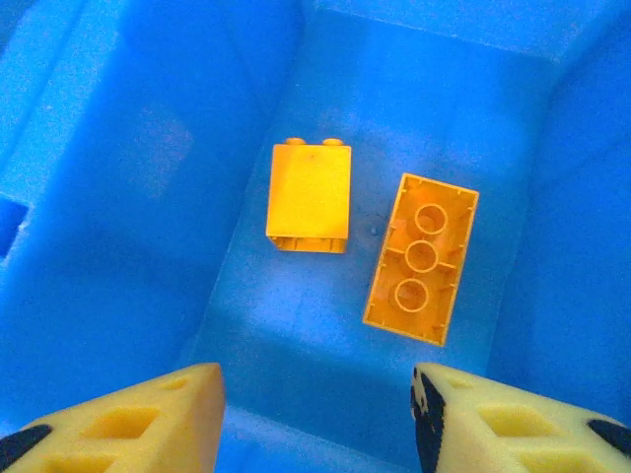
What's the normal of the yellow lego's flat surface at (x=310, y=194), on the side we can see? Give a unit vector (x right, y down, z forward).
(-0.04, -0.21, -0.98)
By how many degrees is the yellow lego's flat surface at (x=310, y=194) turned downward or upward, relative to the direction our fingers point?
upward by 38 deg
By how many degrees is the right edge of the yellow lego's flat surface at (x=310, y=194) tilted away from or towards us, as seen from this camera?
towards us by 3 deg
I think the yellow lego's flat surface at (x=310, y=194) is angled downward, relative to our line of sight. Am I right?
no
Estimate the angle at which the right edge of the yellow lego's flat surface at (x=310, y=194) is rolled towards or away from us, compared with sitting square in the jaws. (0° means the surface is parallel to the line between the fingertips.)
towards us by 2 deg
